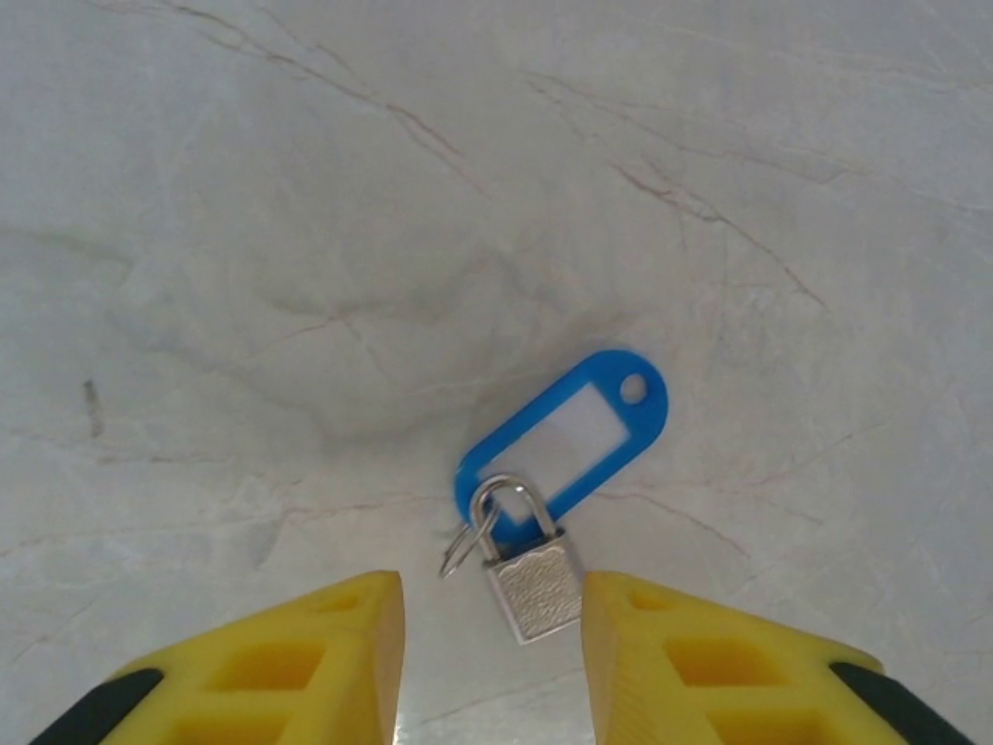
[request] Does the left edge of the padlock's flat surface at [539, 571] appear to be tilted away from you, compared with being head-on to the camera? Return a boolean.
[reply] False
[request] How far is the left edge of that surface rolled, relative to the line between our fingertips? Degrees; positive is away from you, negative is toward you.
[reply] -4
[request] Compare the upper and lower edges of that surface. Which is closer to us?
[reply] Upper
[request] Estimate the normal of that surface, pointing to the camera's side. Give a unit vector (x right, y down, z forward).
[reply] (0.09, 0.09, -0.99)
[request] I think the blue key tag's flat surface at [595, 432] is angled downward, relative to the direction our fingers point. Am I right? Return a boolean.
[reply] False
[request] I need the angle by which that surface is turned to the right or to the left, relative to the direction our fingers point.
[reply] 5° right
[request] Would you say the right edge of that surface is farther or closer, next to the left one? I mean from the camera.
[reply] Farther
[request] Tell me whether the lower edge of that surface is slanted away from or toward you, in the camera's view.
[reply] Away
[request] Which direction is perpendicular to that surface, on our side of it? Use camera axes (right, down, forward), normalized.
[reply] (0.10, 0.08, -0.99)
